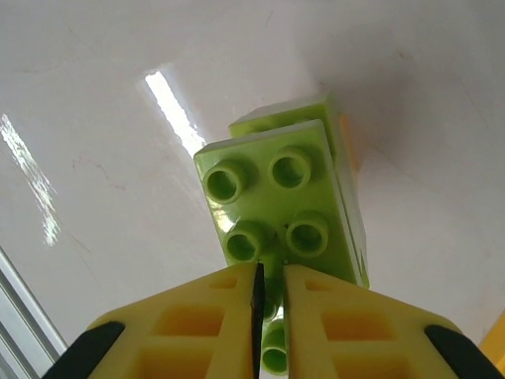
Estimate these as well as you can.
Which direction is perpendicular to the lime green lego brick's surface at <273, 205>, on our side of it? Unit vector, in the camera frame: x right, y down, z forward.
x=-0.18, y=0.35, z=-0.92
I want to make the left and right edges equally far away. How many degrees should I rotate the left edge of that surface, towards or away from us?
Turn it towards us by 8 degrees
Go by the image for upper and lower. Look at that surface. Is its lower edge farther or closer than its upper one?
Farther
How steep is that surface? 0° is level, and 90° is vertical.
4 degrees
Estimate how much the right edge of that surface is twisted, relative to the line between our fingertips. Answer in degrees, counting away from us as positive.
-8
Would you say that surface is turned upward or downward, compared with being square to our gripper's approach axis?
Upward
